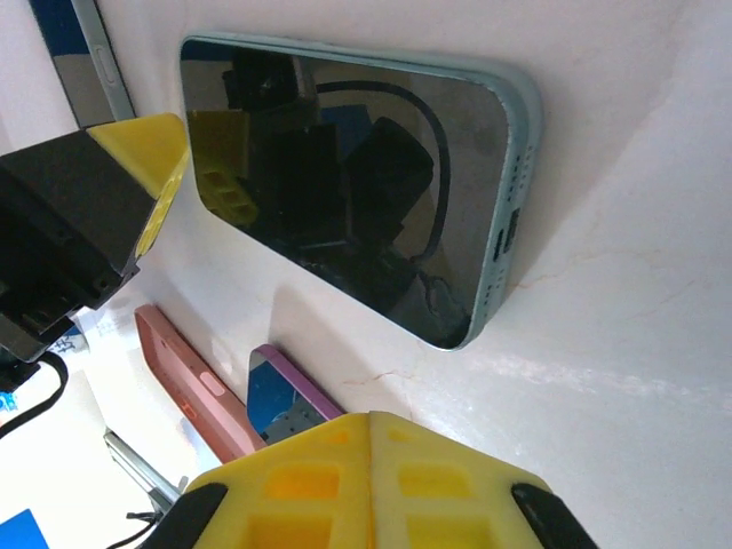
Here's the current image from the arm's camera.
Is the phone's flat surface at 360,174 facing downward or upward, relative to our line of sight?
Downward
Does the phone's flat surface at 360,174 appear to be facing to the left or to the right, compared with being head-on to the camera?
To the left
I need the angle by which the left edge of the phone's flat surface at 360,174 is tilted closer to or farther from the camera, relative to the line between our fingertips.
42 degrees farther from the camera
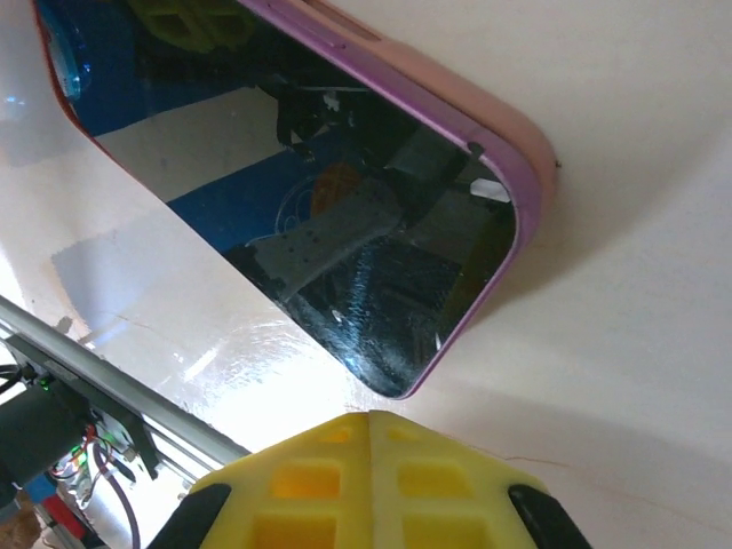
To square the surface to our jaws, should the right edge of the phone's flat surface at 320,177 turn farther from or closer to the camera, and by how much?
Turn it 32 degrees farther from the camera
